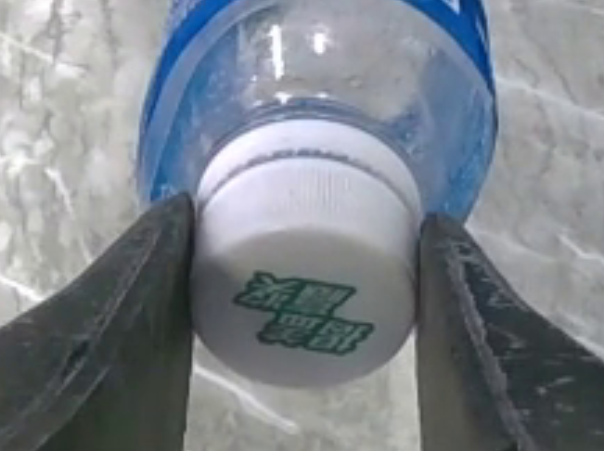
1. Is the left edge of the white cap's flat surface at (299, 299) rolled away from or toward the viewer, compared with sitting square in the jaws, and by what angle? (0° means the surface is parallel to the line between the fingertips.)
1 deg toward the viewer.
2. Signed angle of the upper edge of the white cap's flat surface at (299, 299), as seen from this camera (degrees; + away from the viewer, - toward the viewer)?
-41
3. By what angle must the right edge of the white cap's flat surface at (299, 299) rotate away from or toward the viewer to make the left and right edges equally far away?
Turn it 3 deg away from the viewer.
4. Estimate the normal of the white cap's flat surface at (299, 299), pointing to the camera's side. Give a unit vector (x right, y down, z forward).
x=-0.04, y=0.60, z=-0.80
